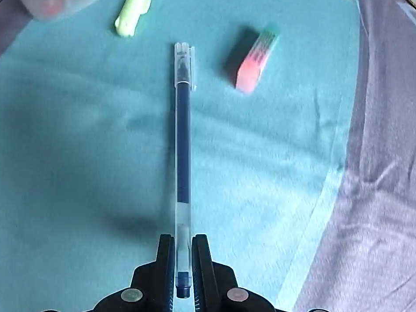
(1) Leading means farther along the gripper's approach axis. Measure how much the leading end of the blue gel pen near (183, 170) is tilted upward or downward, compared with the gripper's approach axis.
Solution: up by 65 degrees
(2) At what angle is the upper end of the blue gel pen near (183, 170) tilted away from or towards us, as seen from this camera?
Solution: away by 13 degrees
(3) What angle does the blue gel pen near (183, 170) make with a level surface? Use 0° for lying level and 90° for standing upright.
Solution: 1 degree
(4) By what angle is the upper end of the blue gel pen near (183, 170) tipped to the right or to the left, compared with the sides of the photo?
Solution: 0 degrees
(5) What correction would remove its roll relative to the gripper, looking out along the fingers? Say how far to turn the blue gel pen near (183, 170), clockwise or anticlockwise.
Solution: 0 degrees
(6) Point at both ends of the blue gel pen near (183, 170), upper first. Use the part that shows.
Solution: (183, 42) and (182, 298)
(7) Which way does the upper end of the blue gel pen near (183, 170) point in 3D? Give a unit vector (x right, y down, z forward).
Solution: (-0.01, -0.97, 0.23)
